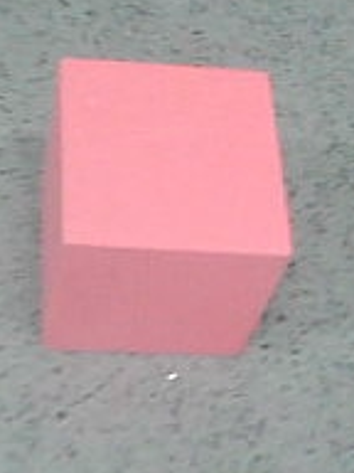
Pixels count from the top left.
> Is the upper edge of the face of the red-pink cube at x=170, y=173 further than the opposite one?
yep
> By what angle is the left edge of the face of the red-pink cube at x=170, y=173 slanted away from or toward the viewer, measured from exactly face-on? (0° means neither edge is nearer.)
toward by 12°
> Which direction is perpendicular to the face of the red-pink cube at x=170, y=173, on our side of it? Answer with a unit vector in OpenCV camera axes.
x=0.18, y=-0.52, z=-0.84
